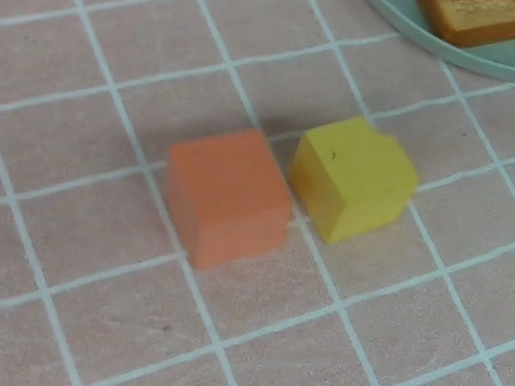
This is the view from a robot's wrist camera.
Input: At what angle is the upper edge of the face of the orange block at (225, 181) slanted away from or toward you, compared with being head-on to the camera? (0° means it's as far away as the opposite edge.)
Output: 28 degrees away
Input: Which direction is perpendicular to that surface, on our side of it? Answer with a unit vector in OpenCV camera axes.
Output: (0.08, -0.46, -0.88)
